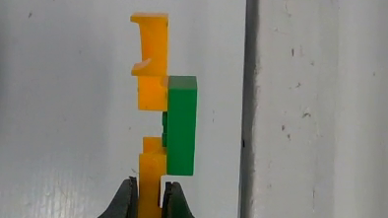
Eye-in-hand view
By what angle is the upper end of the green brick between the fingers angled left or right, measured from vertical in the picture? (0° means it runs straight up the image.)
Right by 3 degrees.
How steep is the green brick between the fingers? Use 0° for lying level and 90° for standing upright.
23 degrees.
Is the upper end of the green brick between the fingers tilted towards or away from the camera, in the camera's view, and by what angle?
Towards by 25 degrees.
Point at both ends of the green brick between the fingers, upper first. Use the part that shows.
(x=182, y=76) and (x=178, y=175)
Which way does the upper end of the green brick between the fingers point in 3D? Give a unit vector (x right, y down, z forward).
(0.05, -0.93, -0.37)
